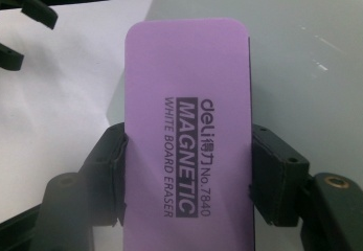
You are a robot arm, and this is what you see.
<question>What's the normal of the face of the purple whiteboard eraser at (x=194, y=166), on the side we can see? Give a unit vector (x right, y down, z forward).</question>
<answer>[0.04, -0.08, -1.00]</answer>
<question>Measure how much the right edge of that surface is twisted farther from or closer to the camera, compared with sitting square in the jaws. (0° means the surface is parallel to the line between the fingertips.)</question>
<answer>closer to the camera by 3 degrees</answer>
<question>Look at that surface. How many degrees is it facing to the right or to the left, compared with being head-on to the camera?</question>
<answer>to the right by 5 degrees</answer>
